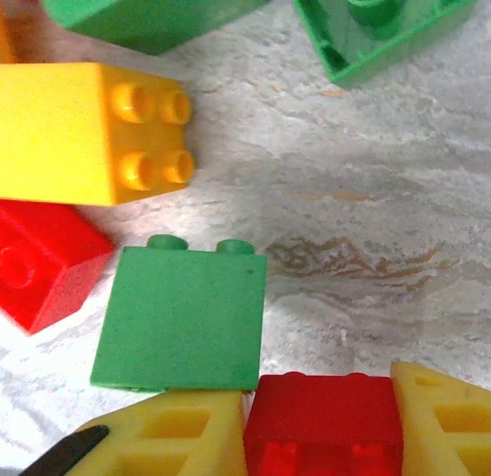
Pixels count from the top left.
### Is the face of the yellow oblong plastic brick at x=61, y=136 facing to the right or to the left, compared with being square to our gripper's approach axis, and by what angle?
13 degrees left

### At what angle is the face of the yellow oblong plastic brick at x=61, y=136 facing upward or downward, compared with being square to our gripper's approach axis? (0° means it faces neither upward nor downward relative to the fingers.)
11 degrees up

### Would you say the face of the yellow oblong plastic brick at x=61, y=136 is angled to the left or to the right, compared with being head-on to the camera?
left

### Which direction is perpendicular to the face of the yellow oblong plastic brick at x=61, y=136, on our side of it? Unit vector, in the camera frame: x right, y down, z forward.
[-0.39, 0.24, -0.89]

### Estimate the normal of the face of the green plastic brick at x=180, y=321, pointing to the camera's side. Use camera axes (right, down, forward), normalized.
[-0.04, -0.33, -0.94]

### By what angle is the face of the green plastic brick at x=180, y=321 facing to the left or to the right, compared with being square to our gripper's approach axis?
12 degrees right

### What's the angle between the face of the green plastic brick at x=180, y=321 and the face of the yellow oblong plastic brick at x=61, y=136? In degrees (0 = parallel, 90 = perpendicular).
39 degrees

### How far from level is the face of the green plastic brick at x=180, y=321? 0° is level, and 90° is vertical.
41 degrees

